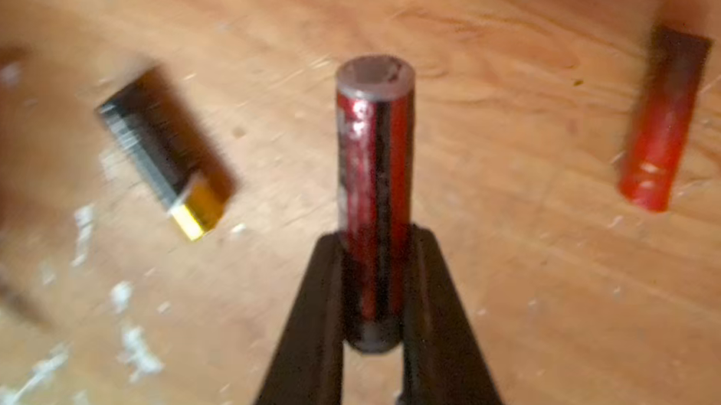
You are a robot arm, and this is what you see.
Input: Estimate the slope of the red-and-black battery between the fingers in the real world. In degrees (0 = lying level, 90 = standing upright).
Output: 4°
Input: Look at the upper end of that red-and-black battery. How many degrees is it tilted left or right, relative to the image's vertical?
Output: 1° right
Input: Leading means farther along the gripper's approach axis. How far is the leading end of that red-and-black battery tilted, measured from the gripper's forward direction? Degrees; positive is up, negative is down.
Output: 75
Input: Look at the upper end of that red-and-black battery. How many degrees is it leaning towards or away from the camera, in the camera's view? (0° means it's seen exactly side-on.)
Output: 35° towards the camera
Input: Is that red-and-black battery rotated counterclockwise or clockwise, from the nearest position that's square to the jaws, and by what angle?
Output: 1° clockwise
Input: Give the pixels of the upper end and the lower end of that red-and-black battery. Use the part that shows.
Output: <377, 53> and <371, 354>
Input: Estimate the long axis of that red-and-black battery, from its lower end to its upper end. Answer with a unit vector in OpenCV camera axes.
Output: x=0.01, y=-0.83, z=-0.56
